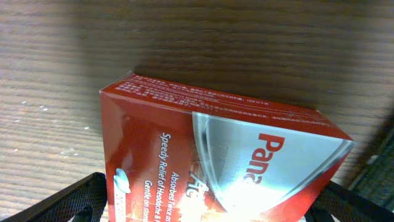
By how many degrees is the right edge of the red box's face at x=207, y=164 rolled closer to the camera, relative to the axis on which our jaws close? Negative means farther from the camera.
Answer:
4
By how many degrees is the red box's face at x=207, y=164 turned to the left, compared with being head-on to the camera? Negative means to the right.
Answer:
3
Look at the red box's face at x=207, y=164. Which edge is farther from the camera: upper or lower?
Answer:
Lower.
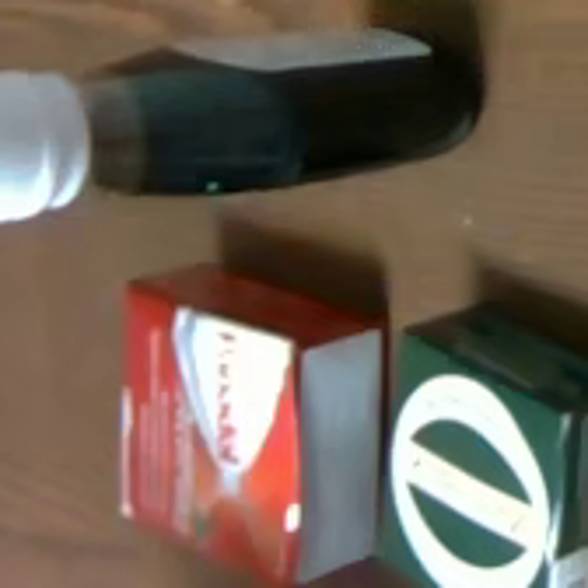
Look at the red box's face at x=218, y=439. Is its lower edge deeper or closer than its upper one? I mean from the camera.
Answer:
Deeper.
